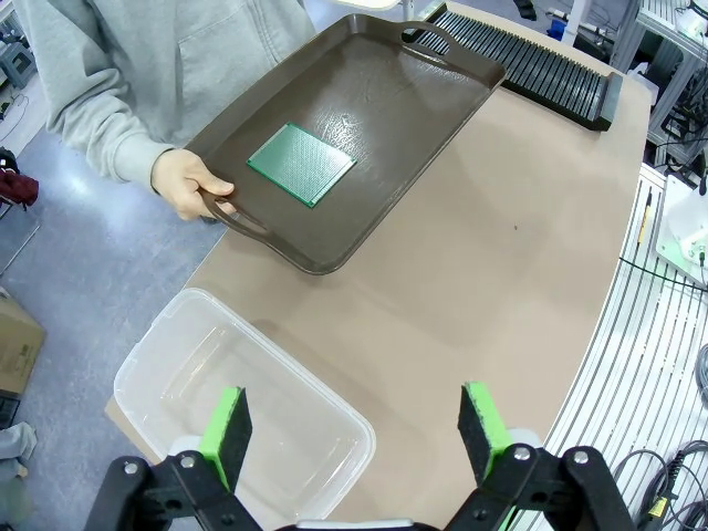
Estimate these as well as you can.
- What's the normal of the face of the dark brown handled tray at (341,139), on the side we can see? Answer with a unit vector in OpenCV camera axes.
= (-0.14, -0.39, -0.91)
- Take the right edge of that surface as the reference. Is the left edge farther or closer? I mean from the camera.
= Farther.
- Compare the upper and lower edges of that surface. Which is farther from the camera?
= Upper.
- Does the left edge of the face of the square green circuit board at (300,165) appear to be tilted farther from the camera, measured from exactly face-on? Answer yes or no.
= Yes.
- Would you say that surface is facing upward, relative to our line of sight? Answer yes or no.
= Yes.
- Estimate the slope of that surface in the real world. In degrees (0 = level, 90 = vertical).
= 3°.
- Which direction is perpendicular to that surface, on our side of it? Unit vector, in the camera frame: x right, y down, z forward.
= (-0.12, -0.40, -0.91)
